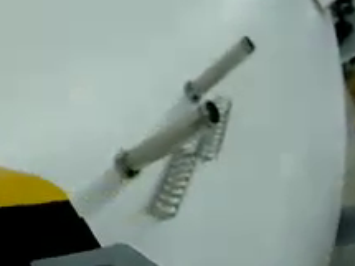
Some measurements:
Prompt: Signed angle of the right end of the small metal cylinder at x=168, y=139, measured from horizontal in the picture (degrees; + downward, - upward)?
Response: -34

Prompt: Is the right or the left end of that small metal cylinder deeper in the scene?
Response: left

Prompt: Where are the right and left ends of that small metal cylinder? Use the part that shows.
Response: x=214, y=105 and x=118, y=169

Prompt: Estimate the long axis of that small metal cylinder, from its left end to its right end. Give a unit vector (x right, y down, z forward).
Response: (0.69, -0.42, -0.58)

